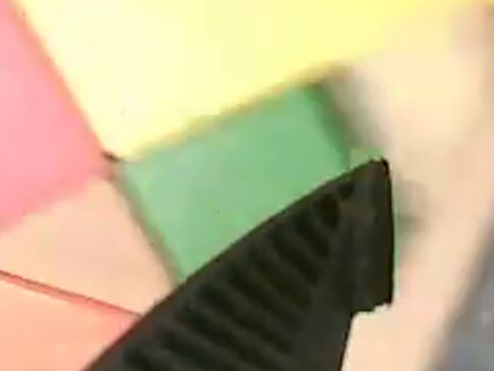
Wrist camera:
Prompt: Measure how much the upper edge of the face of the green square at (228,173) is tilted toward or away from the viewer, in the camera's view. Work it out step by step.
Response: Normal (right, down, forward): (-0.17, 0.36, -0.92)
Result: 21° toward

